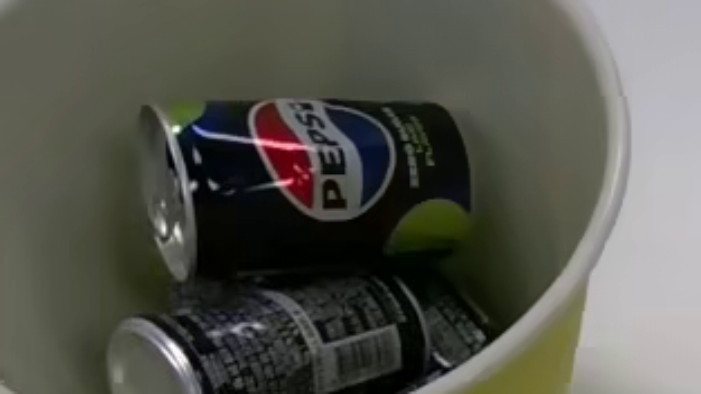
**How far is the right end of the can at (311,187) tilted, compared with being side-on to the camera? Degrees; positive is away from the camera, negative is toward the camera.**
17

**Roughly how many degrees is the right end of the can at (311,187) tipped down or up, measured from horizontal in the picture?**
1 deg up

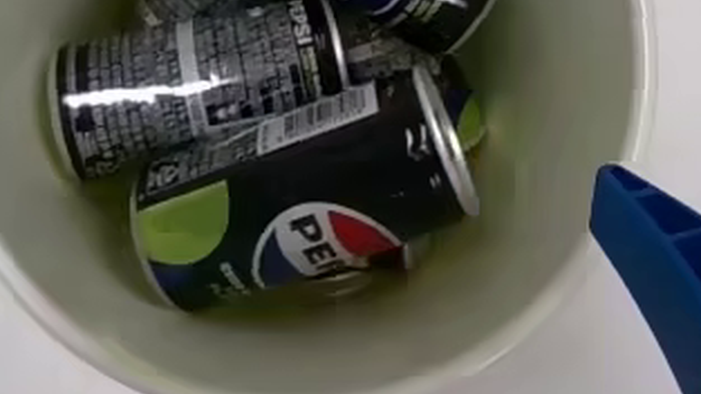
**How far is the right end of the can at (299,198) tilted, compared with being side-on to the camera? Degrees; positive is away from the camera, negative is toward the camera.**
-12

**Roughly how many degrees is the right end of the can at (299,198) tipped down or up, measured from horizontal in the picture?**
21 deg up

